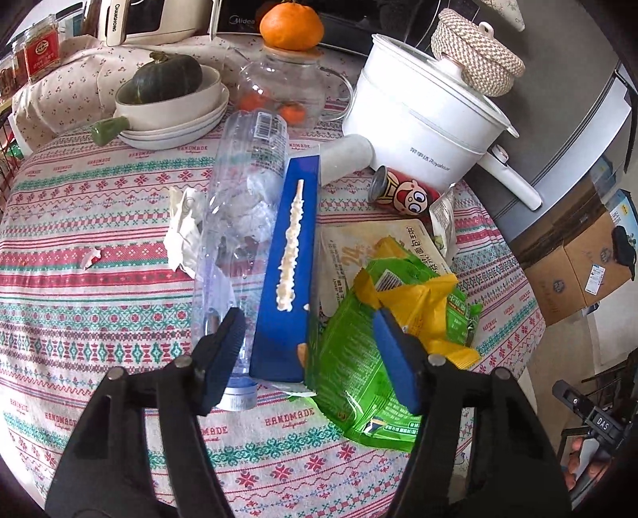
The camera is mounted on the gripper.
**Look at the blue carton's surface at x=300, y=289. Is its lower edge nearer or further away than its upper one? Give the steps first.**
Normal (right, down, forward): x=-0.05, y=-0.58, z=-0.81
Result: Nearer

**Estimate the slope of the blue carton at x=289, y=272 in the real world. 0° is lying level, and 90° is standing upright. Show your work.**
Ends: upper x=308, y=153; lower x=273, y=390
Axis, lower to upper (right, down, forward): x=0.06, y=-0.81, z=0.58
Up: x=0.29, y=-0.46, z=-0.84
Result: 6 degrees

